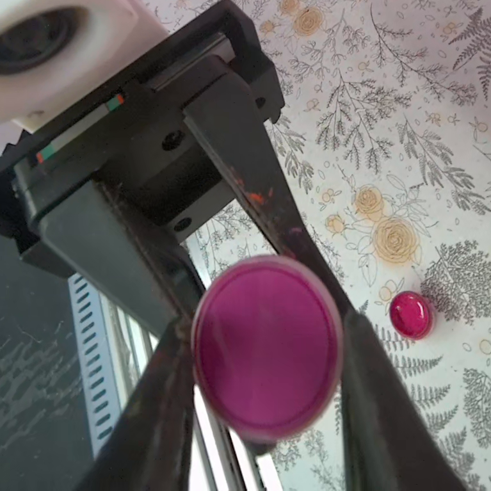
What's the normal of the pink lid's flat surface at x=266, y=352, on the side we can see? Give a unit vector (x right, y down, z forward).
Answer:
x=-0.16, y=0.01, z=-0.99
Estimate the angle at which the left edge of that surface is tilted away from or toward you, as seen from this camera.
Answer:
away from me by 7 degrees
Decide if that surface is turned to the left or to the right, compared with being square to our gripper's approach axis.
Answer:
to the left
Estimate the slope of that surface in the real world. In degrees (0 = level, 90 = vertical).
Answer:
19 degrees
